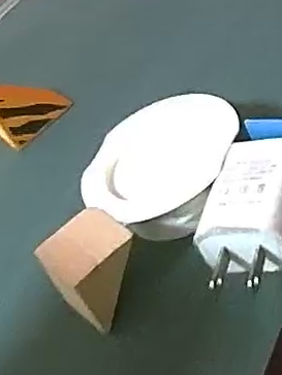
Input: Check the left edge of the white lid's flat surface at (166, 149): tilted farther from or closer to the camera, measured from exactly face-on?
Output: farther from the camera
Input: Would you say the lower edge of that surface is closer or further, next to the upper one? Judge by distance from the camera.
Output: closer
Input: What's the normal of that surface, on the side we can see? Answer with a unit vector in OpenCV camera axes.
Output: x=-0.49, y=-0.63, z=-0.59
